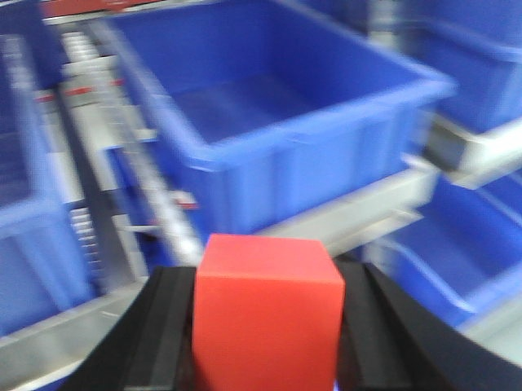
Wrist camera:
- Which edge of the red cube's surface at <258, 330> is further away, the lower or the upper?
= Lower.
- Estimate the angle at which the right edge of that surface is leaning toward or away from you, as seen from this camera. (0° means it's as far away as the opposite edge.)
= 1 degree away.
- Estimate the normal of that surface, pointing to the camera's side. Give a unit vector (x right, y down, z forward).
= (0.03, 0.29, -0.96)
